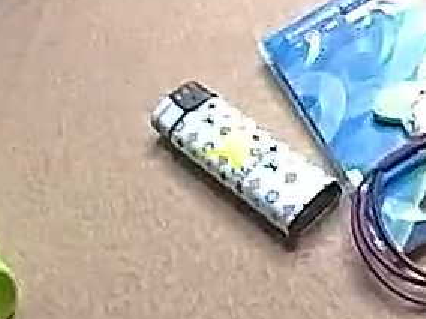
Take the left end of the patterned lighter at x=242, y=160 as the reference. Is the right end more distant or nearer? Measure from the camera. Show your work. Ends: right x=323, y=222; left x=161, y=99
Axis, left to right (right, down, forward): (0.56, 0.45, -0.70)
Result: nearer
